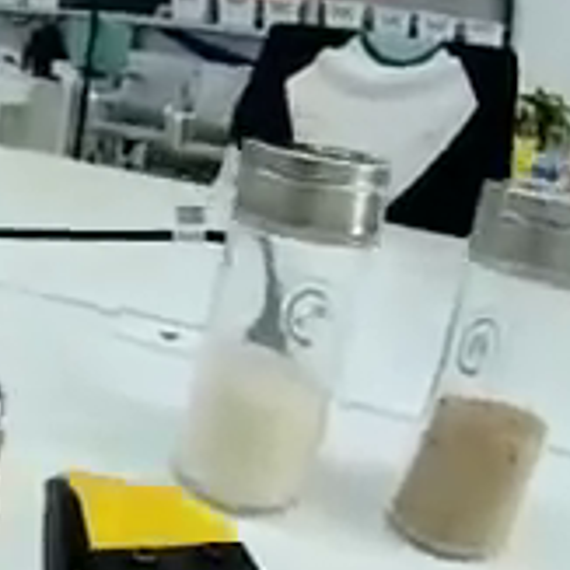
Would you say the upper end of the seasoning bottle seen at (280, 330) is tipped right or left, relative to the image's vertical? right
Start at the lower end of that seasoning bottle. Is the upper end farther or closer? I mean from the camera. closer
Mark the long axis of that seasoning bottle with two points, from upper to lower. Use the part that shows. (311, 145) and (231, 511)
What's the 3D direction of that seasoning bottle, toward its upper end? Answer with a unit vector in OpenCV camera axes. (0.17, -0.95, -0.24)
